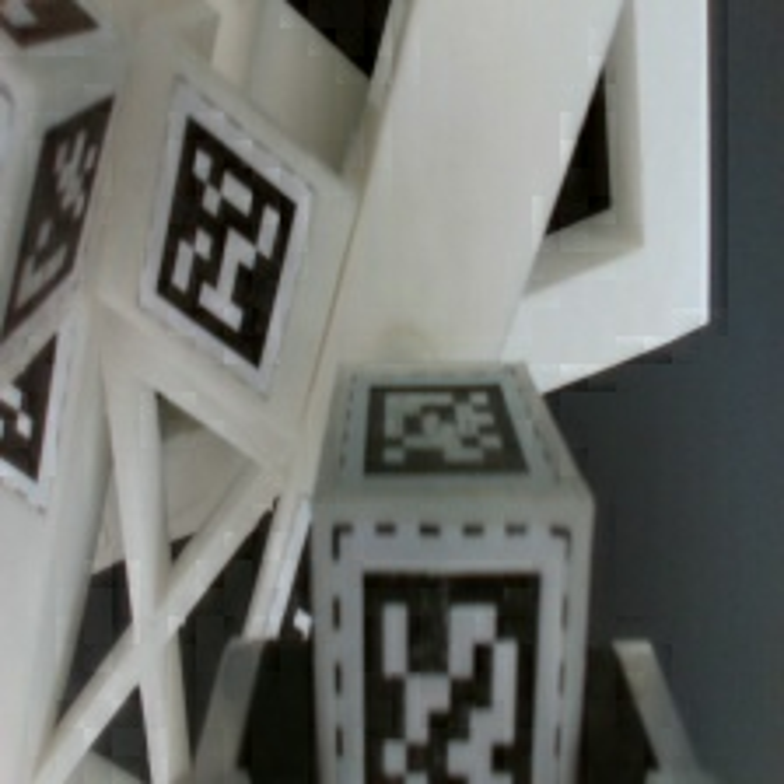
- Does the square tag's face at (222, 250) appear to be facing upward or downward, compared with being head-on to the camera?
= down
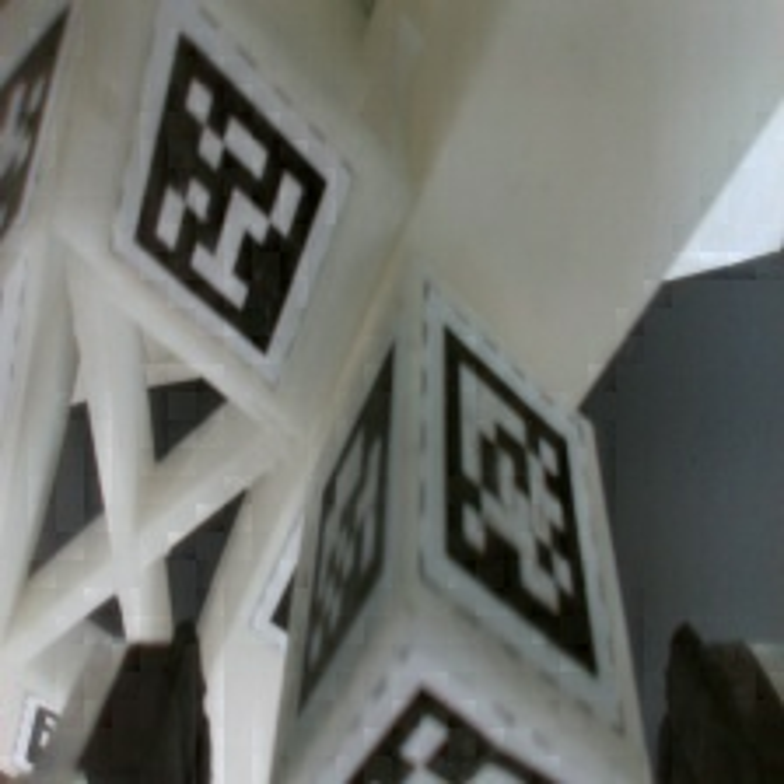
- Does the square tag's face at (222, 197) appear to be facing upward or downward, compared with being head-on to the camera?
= down
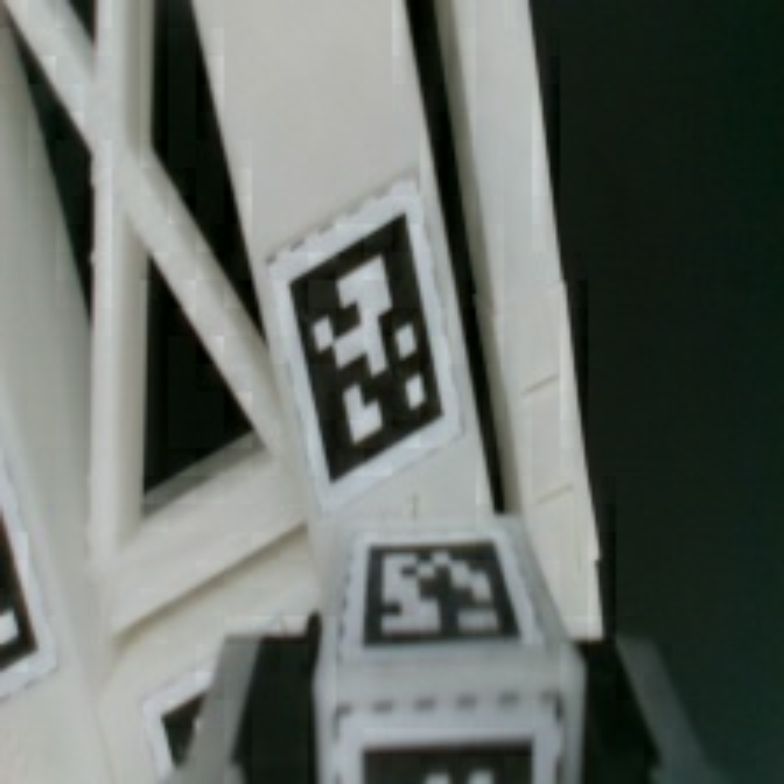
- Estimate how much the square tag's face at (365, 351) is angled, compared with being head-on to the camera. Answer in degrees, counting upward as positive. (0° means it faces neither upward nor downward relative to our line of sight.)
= -7
